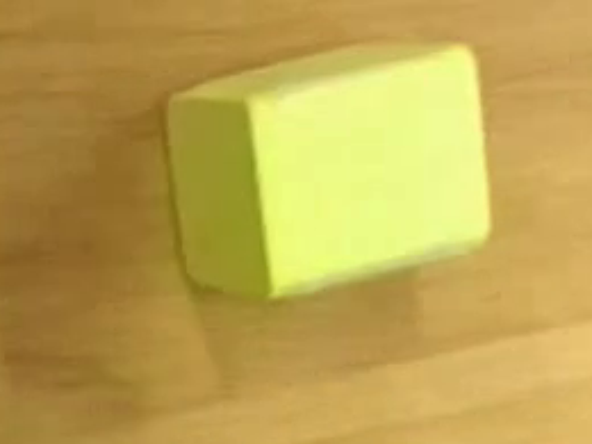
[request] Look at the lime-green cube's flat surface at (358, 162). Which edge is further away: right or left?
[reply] The right edge.
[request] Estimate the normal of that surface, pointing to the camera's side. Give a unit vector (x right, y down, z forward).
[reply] [0.46, -0.04, -0.89]
